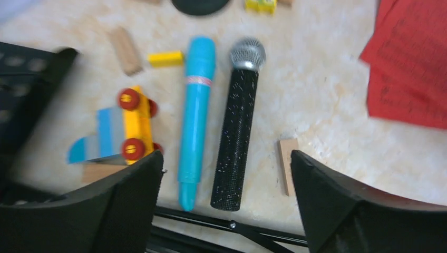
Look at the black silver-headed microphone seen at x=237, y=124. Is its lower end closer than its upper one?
yes
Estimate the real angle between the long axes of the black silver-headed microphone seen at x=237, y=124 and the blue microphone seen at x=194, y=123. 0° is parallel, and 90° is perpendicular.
5 degrees
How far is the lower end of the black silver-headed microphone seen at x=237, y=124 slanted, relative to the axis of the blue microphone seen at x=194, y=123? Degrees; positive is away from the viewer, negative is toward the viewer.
-2
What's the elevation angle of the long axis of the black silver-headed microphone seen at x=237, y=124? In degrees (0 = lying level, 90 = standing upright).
3 degrees
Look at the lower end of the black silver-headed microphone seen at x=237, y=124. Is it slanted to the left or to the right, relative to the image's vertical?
left
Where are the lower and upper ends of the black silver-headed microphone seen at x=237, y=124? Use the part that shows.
x=224, y=210 and x=249, y=37
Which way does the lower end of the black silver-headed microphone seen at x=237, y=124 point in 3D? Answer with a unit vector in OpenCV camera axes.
(-0.15, 0.98, -0.13)
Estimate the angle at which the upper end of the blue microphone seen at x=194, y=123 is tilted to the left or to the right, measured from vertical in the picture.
right by 5 degrees
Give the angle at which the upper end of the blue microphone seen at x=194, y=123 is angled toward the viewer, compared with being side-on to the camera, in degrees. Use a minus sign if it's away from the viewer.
-7
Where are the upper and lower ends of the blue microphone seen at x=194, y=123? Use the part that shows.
x=202, y=36 and x=187, y=211
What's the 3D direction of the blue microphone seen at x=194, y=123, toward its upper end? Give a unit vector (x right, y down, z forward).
(0.07, -0.99, 0.10)
